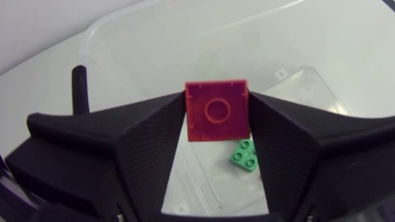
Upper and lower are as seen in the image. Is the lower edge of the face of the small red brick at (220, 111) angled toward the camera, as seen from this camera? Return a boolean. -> false
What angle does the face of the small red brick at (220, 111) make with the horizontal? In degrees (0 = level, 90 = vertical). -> 33°
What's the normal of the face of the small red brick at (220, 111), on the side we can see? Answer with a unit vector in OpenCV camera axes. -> [-0.08, 0.20, -0.98]
